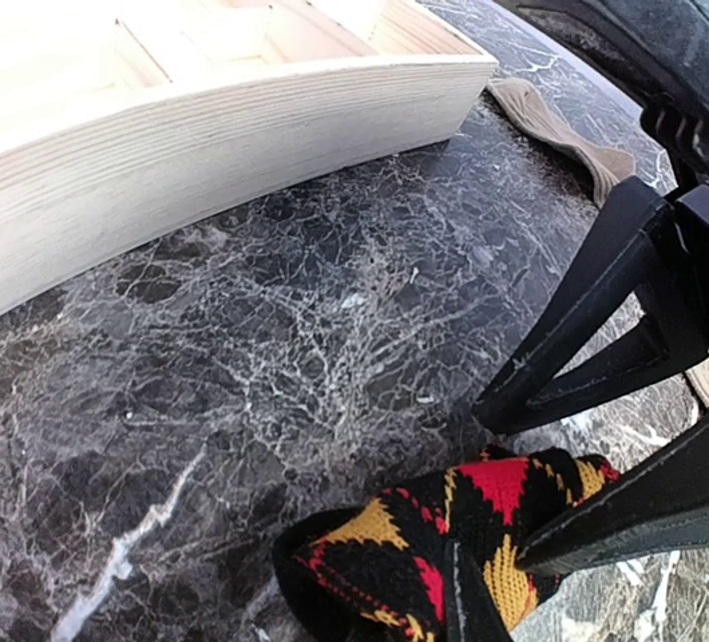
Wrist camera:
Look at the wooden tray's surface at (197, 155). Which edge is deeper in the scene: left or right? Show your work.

Normal (right, down, forward): [0.64, 0.73, -0.23]
Result: right

